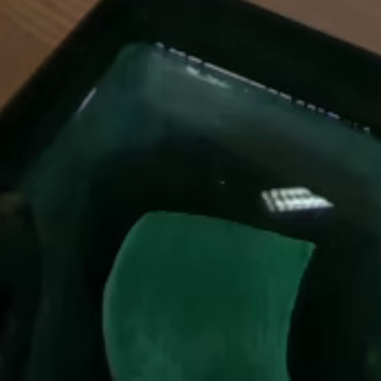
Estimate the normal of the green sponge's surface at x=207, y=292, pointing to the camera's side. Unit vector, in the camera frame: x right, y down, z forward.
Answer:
(0.19, -0.52, -0.83)
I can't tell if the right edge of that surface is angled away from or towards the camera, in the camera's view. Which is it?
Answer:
away from the camera
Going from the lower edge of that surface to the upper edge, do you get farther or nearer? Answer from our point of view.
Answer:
farther
